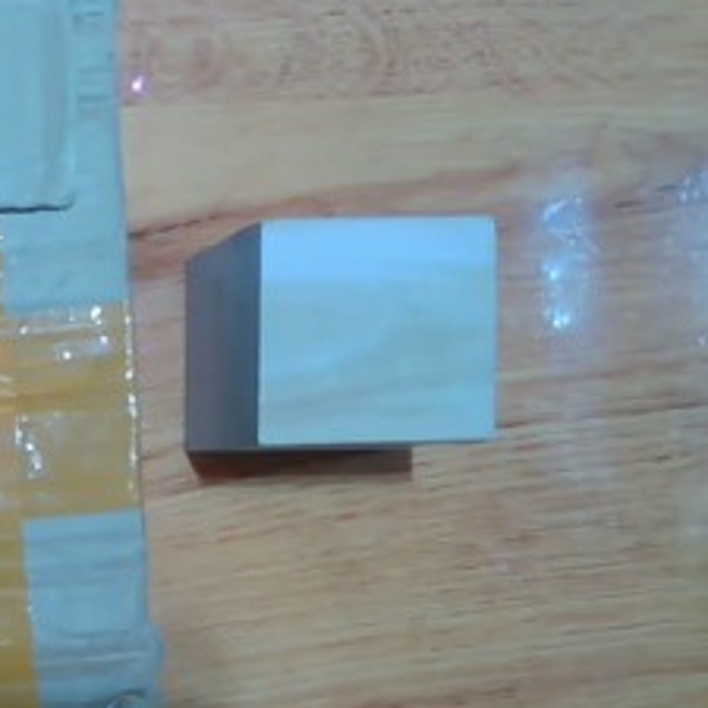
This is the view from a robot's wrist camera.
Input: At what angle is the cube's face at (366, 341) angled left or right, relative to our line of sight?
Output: 26 degrees right.
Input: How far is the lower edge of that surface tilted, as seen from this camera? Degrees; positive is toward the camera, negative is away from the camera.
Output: 5
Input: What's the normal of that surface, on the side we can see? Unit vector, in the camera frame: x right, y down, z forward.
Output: [0.43, -0.08, -0.90]
